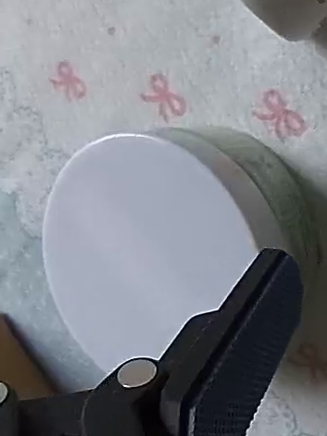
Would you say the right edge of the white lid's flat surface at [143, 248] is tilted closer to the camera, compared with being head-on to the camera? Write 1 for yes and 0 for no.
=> 1
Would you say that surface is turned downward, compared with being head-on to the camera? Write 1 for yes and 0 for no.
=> 1
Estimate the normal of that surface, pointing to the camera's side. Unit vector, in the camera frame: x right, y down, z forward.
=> [-0.51, 0.17, -0.85]
